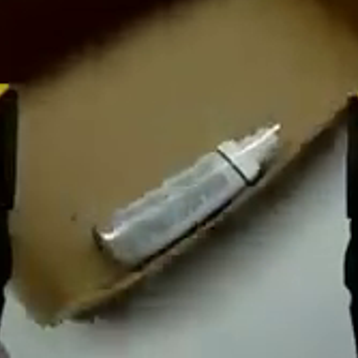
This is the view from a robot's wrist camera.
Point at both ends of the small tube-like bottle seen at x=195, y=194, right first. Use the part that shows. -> x=280, y=128 and x=106, y=252
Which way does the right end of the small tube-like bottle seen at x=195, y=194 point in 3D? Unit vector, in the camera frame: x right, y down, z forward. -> (0.77, -0.57, 0.30)
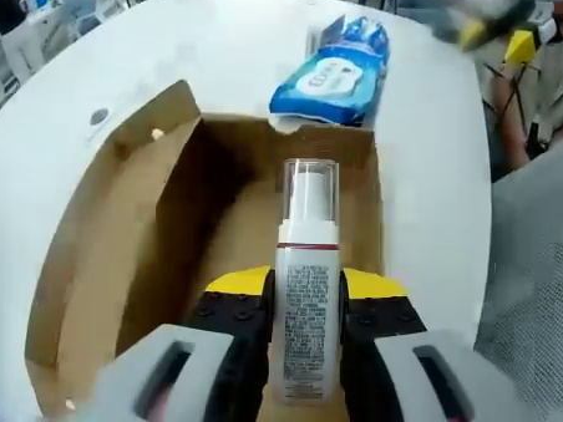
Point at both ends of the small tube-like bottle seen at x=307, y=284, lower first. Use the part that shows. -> x=302, y=403 and x=311, y=160
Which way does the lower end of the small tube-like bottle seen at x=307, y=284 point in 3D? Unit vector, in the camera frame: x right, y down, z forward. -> (-0.07, 0.97, -0.24)
